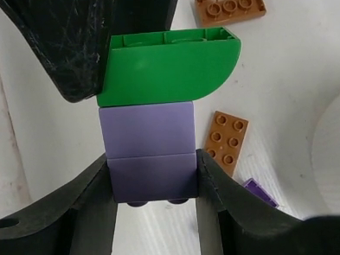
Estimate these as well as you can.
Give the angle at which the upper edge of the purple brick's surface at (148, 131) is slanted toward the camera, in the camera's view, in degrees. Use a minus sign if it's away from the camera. 24
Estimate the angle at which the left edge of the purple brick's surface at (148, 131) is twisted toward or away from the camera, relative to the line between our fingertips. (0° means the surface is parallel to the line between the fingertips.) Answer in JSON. {"direction": "none", "degrees": 0}
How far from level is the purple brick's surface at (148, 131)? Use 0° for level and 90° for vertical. 33°.
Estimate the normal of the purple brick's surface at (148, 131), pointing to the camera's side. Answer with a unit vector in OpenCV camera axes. x=-0.01, y=0.39, z=-0.92
